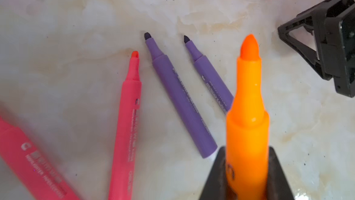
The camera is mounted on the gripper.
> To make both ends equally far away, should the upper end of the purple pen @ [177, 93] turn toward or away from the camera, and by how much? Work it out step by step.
Ends: upper [145, 32]; lower [210, 154]
Axis, lower to upper (right, down, forward): [-0.51, -0.86, 0.06]
Result: Turn it 5° toward the camera.
